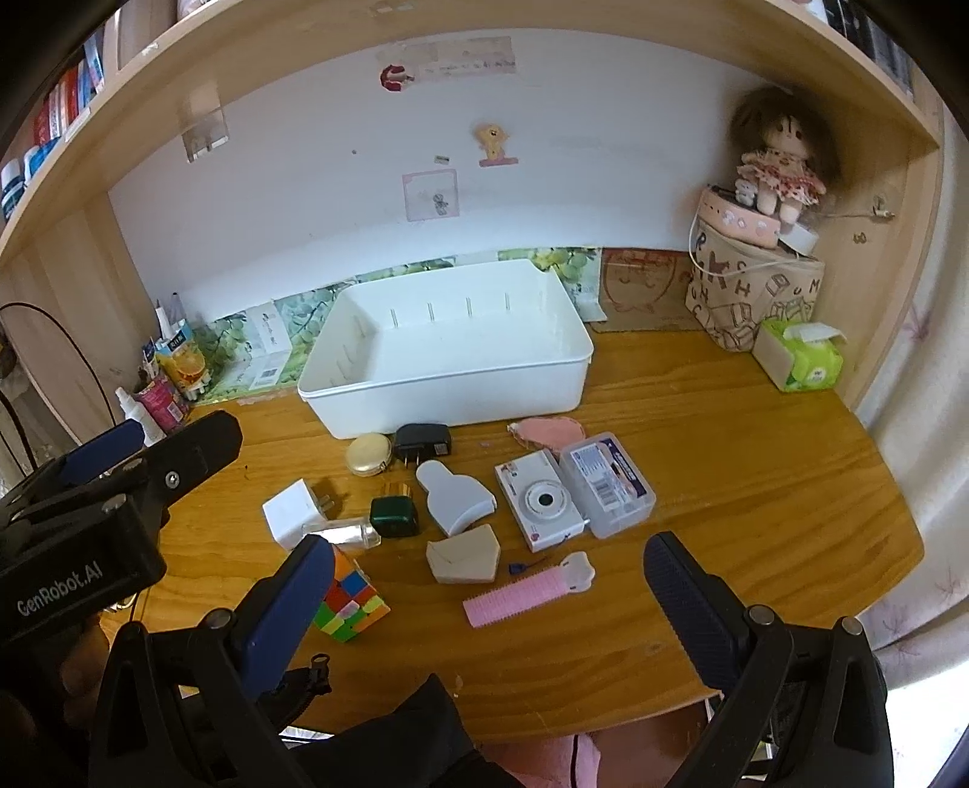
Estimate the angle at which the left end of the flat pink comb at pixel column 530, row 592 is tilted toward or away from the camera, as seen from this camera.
4° toward
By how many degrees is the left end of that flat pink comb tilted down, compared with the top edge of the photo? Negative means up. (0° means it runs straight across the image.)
22
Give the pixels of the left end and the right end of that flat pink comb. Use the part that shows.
column 466, row 616 and column 593, row 565
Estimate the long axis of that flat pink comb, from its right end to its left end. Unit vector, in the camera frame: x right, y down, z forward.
x=-0.94, y=0.32, z=-0.14
